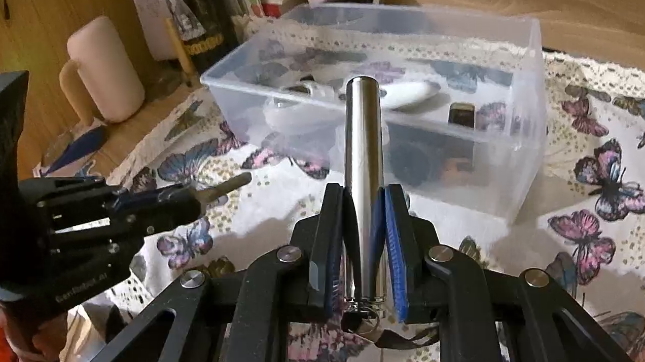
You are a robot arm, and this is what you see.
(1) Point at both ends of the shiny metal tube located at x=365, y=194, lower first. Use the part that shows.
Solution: x=370, y=310 and x=360, y=76
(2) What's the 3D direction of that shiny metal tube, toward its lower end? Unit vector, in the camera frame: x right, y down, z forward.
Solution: [-0.03, 0.91, -0.42]
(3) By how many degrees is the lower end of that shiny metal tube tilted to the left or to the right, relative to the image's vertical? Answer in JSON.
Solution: {"direction": "right", "degrees": 2}
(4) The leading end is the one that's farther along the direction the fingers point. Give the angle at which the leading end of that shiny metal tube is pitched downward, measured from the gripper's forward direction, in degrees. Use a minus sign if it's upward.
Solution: -39
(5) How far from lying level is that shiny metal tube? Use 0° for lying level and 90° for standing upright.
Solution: 13°
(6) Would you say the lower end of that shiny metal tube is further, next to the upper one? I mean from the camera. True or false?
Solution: False
